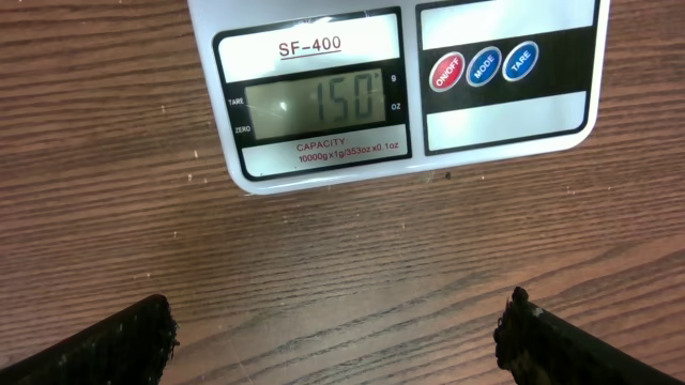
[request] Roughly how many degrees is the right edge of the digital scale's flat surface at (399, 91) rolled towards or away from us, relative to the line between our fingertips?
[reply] Away by 4°.
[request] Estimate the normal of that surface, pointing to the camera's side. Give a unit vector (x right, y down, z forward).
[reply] x=0.06, y=0.32, z=-0.94
